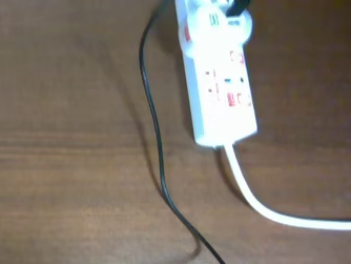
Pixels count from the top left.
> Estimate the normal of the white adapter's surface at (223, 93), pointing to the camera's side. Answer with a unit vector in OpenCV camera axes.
x=0.38, y=-0.29, z=-0.88
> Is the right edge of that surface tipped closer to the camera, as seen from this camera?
no
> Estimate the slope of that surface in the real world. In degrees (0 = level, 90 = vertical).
5°
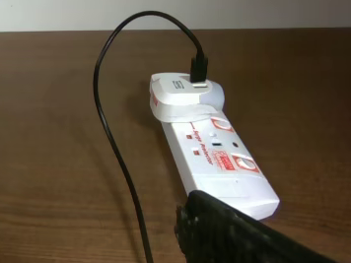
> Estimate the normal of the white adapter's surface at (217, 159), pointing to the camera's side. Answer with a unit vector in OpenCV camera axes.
x=0.17, y=-0.73, z=-0.66
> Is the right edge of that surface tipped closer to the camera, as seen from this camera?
no
